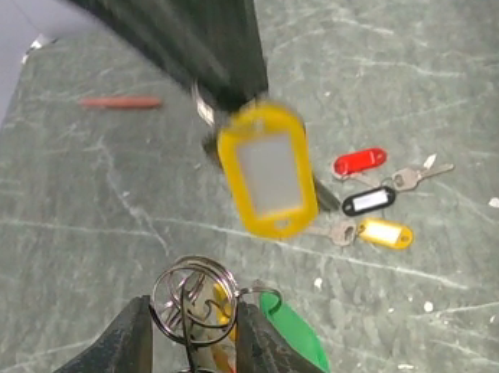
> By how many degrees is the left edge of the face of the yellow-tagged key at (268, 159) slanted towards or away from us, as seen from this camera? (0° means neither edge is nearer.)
2° towards
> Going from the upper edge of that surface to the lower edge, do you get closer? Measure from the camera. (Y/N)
N
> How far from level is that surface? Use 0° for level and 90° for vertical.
66°
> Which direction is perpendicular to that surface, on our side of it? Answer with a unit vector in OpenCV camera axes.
x=0.00, y=0.47, z=-0.88
